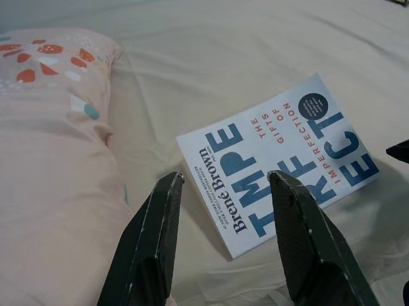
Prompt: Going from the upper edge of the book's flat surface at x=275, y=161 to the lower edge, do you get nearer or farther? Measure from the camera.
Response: Nearer.

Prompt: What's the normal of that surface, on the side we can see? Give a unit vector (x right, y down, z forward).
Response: (0.01, -0.29, -0.96)

